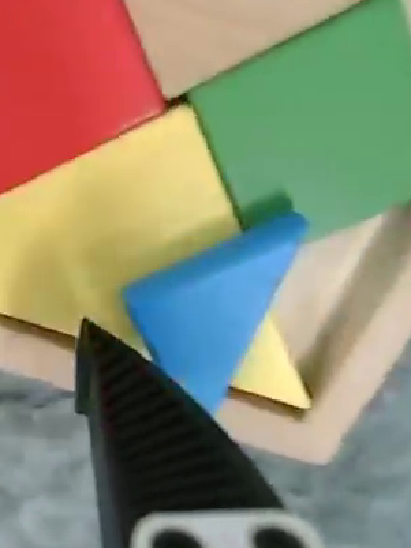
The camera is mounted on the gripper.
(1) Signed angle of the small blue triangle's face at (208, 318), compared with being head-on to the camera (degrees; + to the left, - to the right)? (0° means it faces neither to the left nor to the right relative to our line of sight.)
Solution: -10
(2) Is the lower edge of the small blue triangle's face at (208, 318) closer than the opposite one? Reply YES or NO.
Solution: NO
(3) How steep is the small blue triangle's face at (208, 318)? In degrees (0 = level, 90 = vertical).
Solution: 1°
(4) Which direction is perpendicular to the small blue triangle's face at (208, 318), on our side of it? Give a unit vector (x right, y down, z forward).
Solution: [0.16, 0.36, -0.92]
